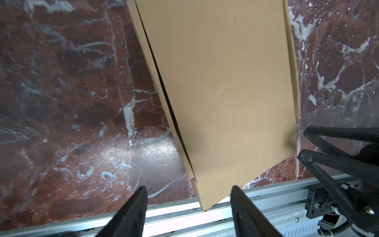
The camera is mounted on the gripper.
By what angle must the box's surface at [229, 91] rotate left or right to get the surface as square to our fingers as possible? Turn it left by 19°
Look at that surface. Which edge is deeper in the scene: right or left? Right
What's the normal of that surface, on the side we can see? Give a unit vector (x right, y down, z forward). [0.32, 0.17, -0.93]
